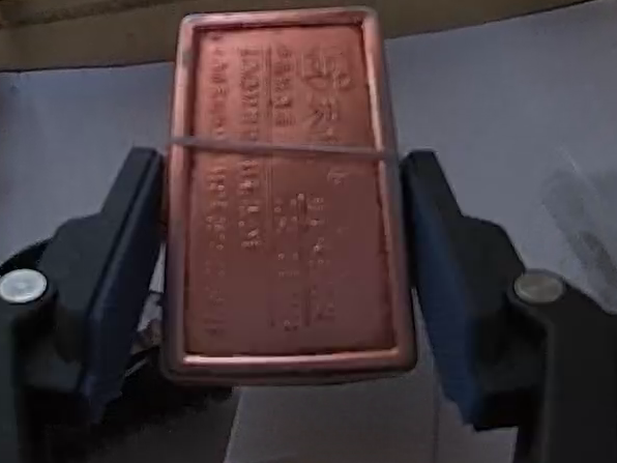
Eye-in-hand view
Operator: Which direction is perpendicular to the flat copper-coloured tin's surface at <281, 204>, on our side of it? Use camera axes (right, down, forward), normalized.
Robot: x=0.03, y=-0.33, z=-0.94
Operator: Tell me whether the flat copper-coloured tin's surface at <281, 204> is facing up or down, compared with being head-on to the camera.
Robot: Up
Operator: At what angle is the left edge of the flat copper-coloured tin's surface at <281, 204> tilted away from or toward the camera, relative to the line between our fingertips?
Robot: 1° away
